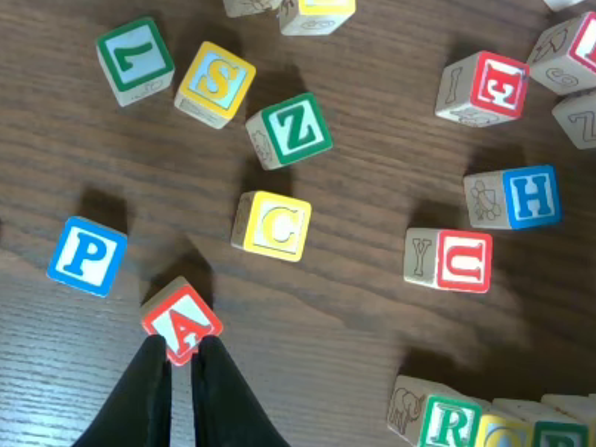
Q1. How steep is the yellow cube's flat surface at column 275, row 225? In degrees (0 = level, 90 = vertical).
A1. 1°

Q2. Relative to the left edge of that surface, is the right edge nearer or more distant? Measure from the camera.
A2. more distant

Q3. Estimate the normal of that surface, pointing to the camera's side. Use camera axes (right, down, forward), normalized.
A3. (0.33, 0.03, -0.94)

